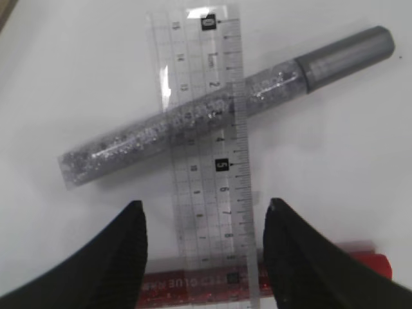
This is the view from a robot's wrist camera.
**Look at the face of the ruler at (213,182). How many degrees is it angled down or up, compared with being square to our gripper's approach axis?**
Up by 8 deg.

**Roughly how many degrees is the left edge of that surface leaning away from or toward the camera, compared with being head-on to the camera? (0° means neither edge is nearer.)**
Away by 1 deg.

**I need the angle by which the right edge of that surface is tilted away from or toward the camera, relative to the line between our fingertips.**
Toward by 4 deg.

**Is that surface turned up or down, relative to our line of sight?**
Down.

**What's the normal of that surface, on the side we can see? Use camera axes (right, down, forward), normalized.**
(-0.04, 0.33, -0.94)

